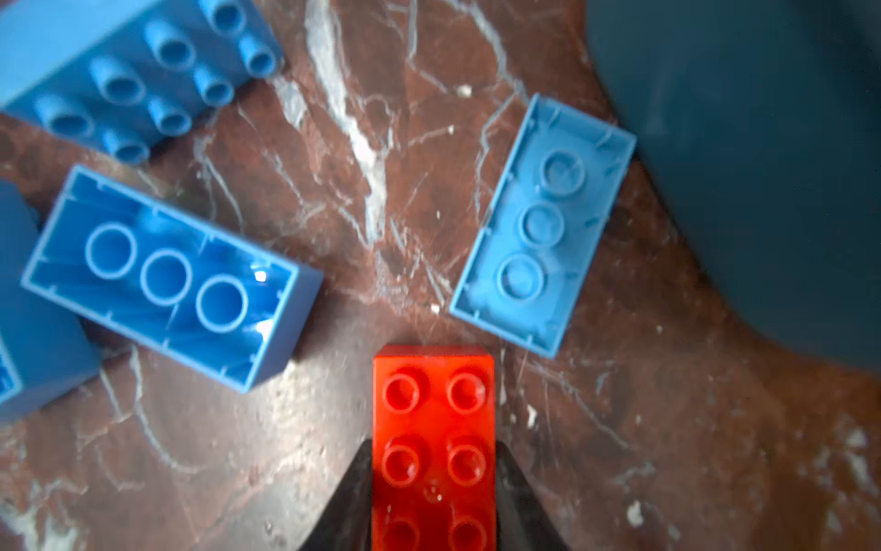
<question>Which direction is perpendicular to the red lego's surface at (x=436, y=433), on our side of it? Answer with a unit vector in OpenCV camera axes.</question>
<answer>(0.00, -0.09, -1.00)</answer>
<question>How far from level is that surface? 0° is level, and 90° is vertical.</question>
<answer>2°</answer>
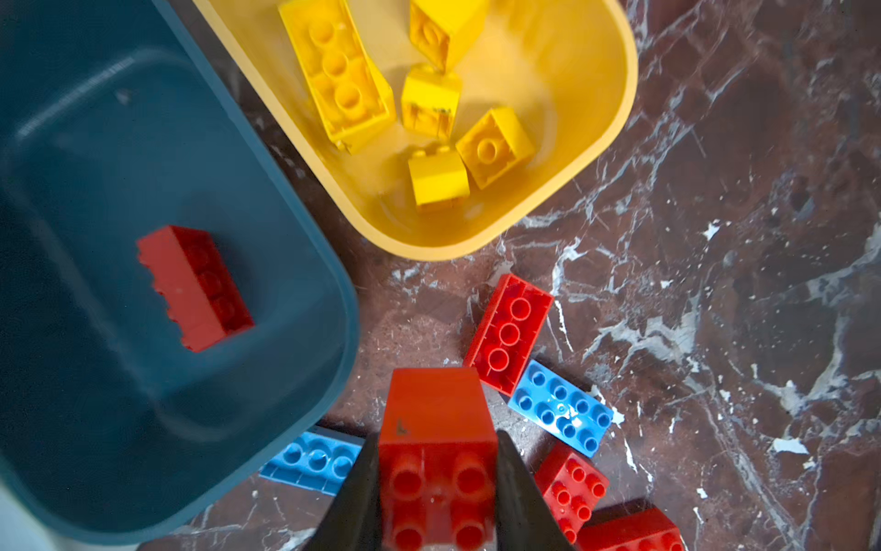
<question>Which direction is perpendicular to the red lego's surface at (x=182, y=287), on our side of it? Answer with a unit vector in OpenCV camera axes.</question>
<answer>(0.07, 0.01, -1.00)</answer>
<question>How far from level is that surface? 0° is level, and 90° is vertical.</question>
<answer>1°</answer>
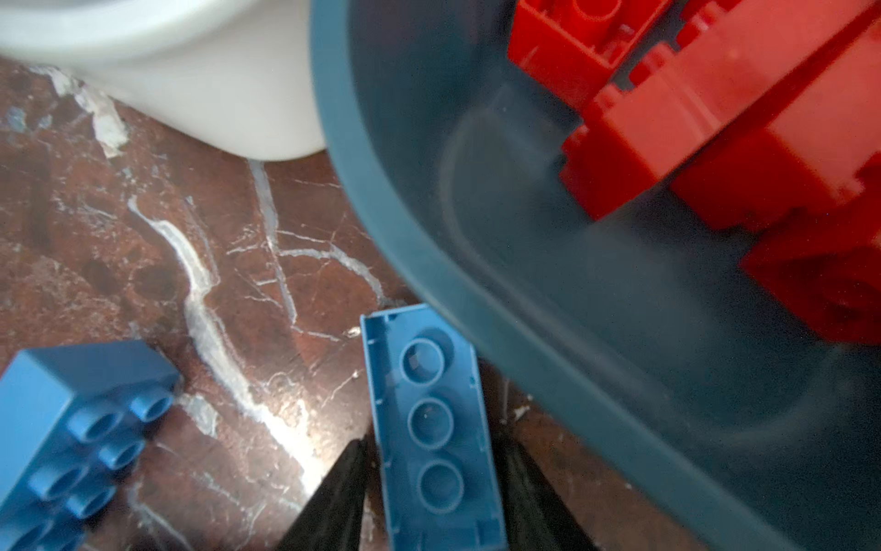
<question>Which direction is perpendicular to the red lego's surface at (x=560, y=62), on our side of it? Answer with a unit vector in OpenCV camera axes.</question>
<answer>(-0.65, 0.75, -0.07)</answer>
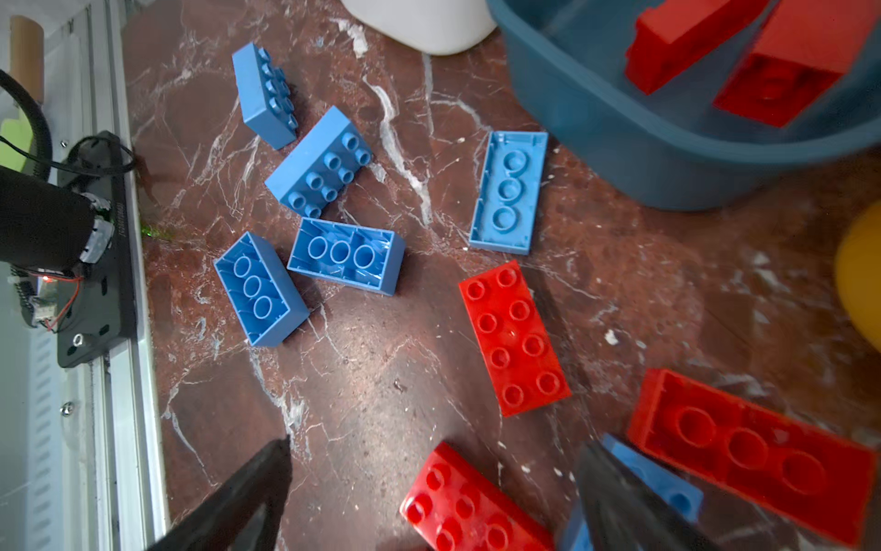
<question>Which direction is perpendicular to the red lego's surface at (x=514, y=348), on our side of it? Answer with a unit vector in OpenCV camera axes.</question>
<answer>(-0.22, -0.24, -0.94)</answer>
